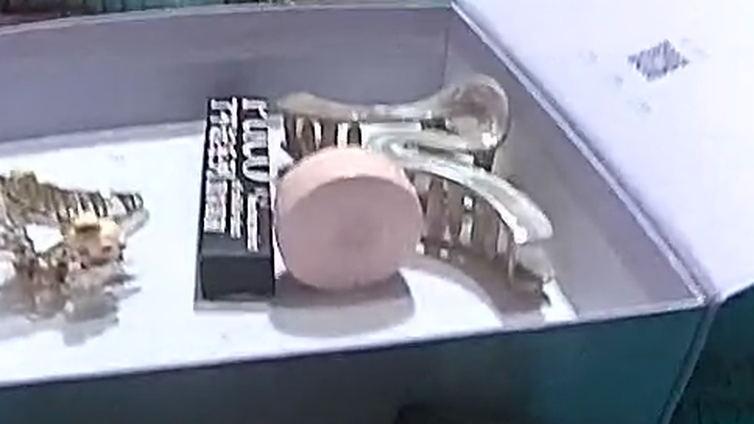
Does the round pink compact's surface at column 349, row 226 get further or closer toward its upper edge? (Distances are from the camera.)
closer

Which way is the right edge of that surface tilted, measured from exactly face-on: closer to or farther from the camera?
farther

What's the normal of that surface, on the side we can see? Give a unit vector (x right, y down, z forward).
(0.26, 0.49, -0.83)

